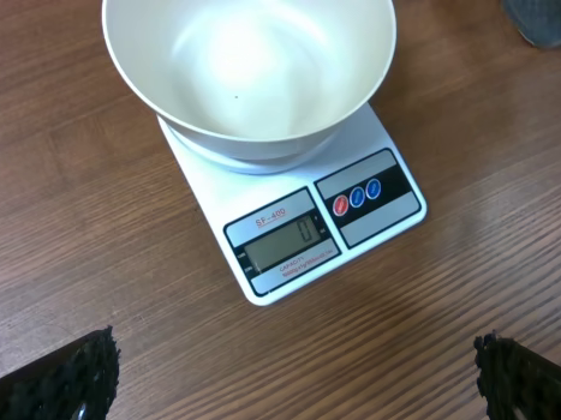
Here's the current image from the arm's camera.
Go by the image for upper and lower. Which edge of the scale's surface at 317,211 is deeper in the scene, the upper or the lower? upper
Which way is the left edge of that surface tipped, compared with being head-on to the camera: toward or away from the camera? toward
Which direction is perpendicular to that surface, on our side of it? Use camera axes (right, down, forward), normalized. [0.10, -0.19, -0.98]
